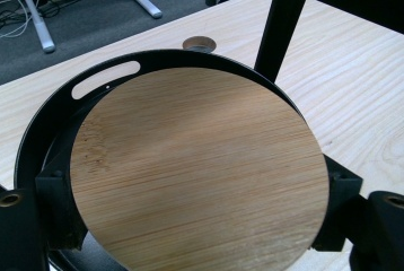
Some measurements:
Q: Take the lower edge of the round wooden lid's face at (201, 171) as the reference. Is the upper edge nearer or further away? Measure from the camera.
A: further away
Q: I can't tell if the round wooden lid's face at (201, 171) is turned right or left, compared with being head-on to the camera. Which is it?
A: right
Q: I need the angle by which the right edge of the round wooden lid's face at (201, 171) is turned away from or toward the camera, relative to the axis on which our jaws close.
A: 0°
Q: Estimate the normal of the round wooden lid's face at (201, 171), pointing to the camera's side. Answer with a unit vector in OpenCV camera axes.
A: x=0.14, y=-0.47, z=-0.87
